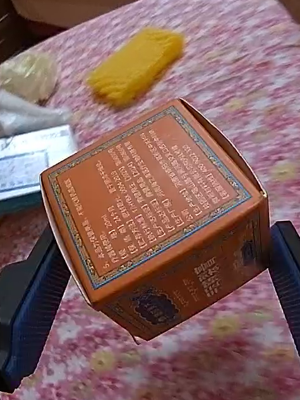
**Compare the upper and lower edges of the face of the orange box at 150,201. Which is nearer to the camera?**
lower

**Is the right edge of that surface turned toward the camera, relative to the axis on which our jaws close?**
yes

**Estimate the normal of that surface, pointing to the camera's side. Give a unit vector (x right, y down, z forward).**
(-0.20, -0.50, -0.84)

